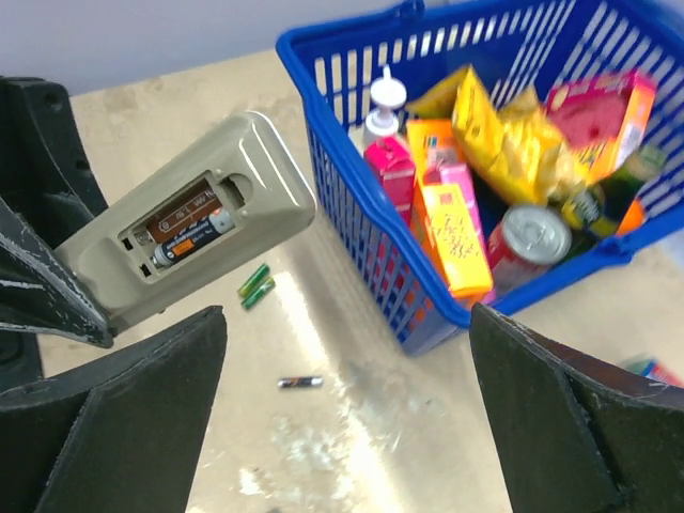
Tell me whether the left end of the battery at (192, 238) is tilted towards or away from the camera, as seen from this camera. Away
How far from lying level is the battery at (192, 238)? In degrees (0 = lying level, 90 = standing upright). 37°
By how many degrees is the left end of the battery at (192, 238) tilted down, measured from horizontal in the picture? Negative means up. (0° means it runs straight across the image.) 33
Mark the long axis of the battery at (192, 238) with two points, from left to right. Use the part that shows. (153, 264) and (229, 214)
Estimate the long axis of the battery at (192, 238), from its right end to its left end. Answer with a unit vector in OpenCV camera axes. (-0.81, 0.42, 0.40)
